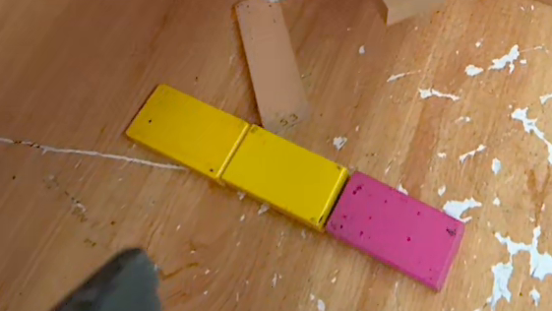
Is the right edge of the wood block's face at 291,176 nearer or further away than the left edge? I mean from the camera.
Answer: nearer
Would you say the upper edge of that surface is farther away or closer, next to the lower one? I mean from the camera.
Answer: farther away
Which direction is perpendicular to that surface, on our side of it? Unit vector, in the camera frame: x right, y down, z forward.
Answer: (-0.32, -0.32, -0.89)
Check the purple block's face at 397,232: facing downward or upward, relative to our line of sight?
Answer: up
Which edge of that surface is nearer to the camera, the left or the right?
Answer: right
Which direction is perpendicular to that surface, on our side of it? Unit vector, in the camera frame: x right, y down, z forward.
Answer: (-0.32, -0.31, -0.90)
